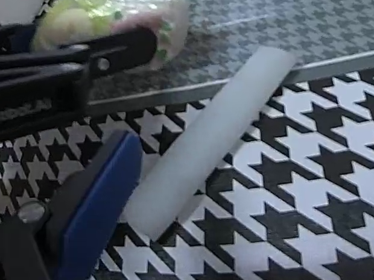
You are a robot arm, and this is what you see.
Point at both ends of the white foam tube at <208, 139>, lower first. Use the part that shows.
<135, 231> and <281, 46>

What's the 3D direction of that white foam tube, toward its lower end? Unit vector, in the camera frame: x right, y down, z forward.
(-0.62, 0.76, -0.19)

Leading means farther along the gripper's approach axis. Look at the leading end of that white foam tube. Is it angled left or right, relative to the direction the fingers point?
right

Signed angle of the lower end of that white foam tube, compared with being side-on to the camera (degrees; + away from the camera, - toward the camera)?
-15

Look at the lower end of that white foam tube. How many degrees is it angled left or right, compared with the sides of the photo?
left by 38 degrees

